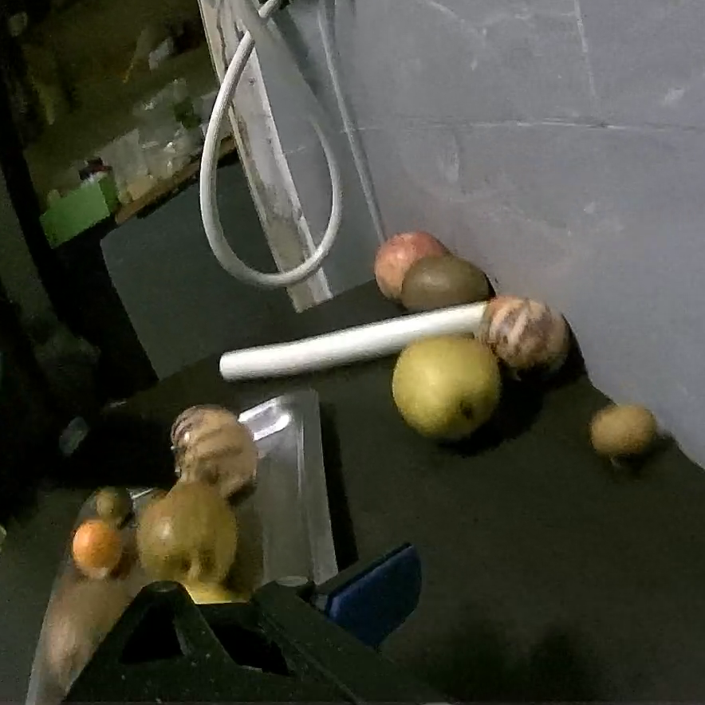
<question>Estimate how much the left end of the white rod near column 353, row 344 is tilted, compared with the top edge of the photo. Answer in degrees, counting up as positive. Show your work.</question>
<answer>Ends: left column 220, row 377; right column 489, row 314
Result: -13</answer>
